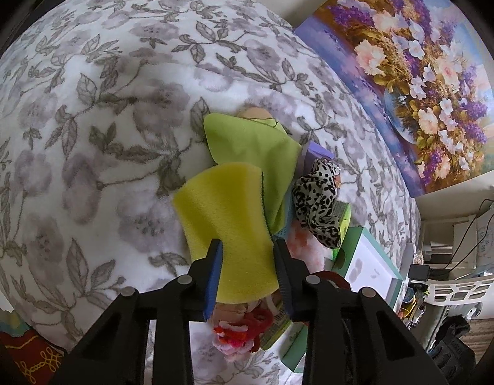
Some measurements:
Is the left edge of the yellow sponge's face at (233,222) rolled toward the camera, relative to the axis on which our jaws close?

No

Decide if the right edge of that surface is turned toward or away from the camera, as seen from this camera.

Toward

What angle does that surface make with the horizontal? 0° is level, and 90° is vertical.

33°

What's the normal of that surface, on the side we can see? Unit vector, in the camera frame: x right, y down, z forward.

[-0.14, -0.21, -0.97]

